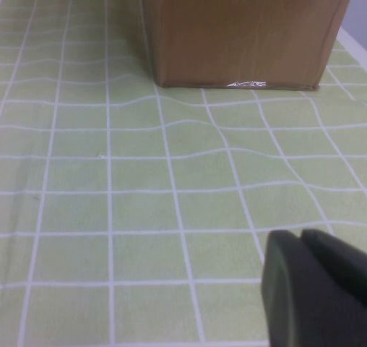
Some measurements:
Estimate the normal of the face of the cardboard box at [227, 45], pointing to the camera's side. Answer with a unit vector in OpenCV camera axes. [0.10, 0.64, -0.76]
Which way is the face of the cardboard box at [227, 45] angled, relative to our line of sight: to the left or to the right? To the right.
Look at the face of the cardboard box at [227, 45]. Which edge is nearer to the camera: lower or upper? The upper edge.
